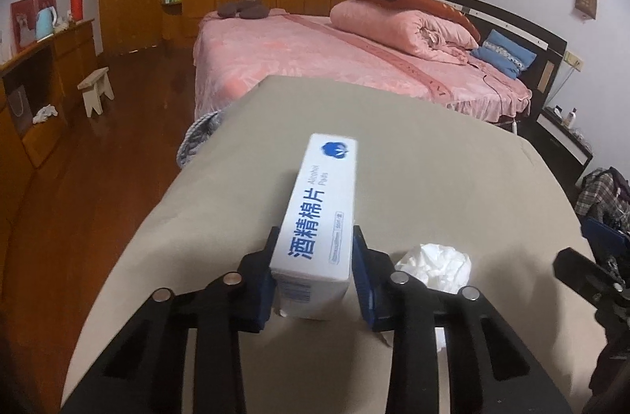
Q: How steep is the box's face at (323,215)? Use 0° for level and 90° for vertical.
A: 4 degrees.
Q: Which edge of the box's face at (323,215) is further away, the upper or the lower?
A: The upper edge.
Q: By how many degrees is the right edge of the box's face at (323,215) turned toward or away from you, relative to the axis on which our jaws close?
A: Away from me by 4 degrees.
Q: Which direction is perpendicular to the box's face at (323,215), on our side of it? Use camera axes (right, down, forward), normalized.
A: (0.08, -0.67, -0.74)
